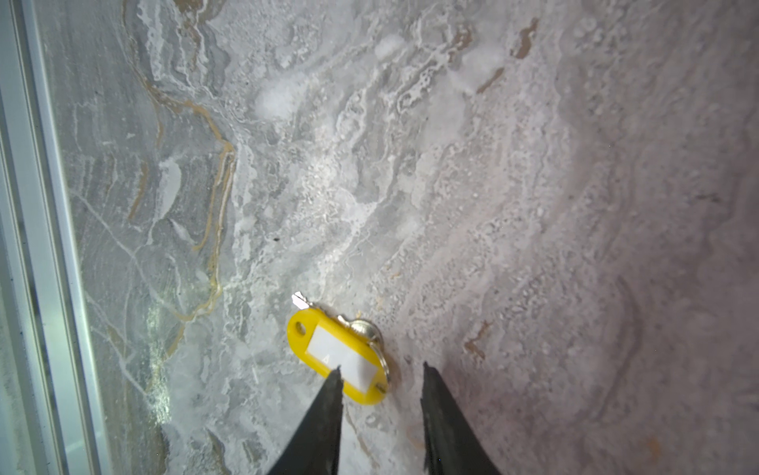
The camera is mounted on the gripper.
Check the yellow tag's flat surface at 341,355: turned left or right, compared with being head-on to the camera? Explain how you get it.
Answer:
Normal (right, down, forward): [-0.23, 0.12, -0.97]
Result: left
